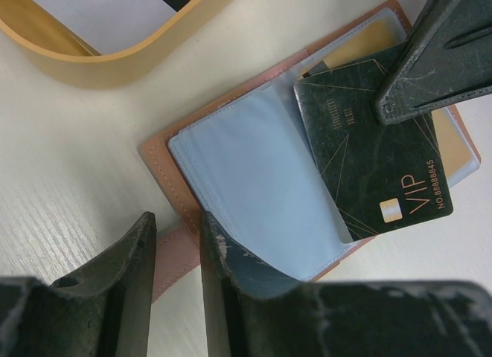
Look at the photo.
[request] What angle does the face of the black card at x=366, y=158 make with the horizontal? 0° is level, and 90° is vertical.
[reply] 20°
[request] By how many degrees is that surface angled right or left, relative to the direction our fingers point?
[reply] 12° left
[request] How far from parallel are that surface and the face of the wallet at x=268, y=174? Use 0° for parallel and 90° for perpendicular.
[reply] 18°
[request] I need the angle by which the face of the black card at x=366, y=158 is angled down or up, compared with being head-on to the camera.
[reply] 5° down
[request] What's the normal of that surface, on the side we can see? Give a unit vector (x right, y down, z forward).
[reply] [0.04, 0.14, -0.99]
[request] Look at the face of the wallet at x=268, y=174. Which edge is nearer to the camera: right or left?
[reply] the left edge
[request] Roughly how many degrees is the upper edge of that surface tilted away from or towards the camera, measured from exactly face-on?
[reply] 1° towards the camera
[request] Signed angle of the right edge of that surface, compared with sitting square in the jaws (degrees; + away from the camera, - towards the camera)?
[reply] 7
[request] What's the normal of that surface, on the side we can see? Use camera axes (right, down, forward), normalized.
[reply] [0.32, 0.03, -0.95]
